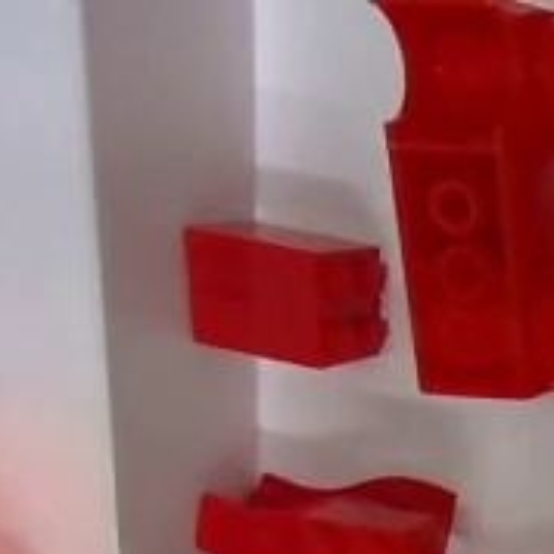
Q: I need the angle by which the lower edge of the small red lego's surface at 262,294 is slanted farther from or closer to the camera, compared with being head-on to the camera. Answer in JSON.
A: {"direction": "farther", "degrees": 4}
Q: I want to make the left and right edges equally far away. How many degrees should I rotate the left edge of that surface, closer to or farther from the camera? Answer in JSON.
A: {"turn": "closer", "degrees": 33}
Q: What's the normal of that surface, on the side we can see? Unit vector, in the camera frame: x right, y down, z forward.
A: (-0.54, 0.05, -0.84)
